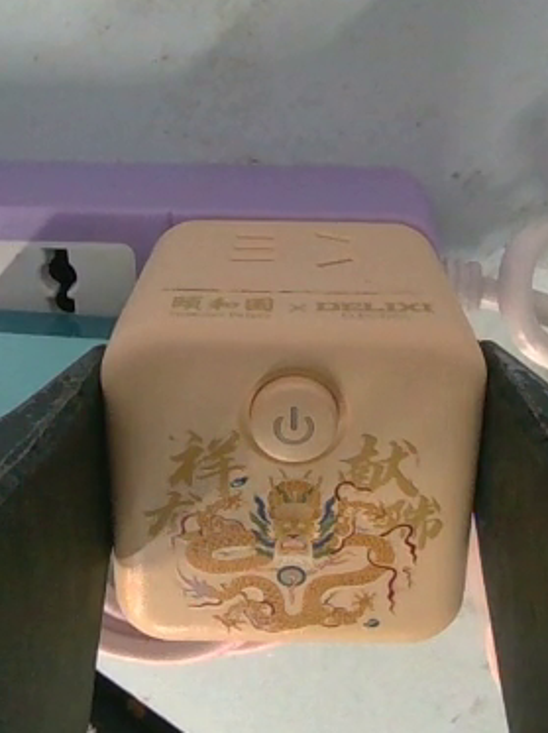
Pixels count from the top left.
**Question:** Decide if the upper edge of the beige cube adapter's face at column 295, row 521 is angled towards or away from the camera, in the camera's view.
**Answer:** towards

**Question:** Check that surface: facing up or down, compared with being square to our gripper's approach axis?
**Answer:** up

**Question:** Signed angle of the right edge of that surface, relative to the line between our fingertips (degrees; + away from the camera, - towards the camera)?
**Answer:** 1

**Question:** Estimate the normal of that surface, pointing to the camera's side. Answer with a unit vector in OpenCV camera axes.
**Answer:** (-0.01, 0.35, -0.94)

